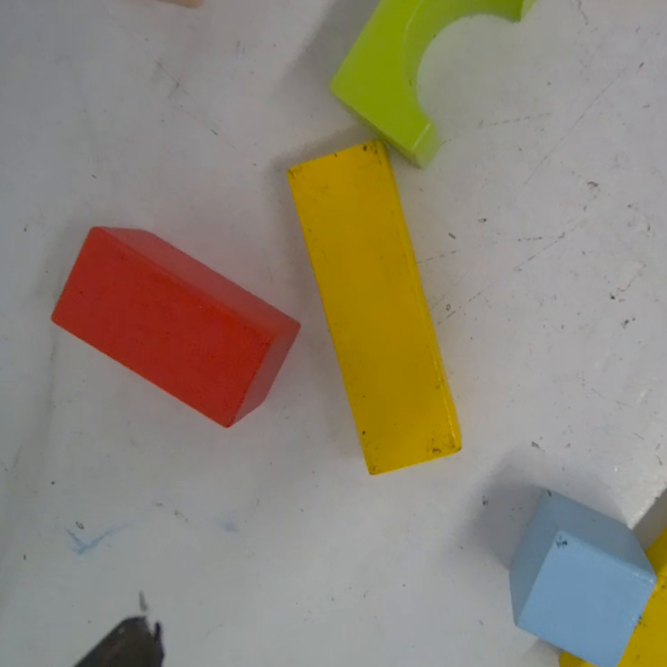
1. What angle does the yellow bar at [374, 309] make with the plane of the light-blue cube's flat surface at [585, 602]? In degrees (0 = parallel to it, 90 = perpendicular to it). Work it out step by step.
Ends: upper [330, 154]; lower [419, 464]
Axis, lower to upper (right, down, forward): [-0.30, -0.95, -0.09]
Other normal: [-0.19, 0.13, -0.97]
Result: 1 degree.
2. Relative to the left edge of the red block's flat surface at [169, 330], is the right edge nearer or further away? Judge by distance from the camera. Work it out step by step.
Normal (right, down, forward): [-0.17, 0.15, -0.98]
Result: Nearer.
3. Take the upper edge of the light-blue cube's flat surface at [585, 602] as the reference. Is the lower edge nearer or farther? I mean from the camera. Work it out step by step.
Normal (right, down, forward): [-0.19, 0.13, -0.97]
Result: Farther.
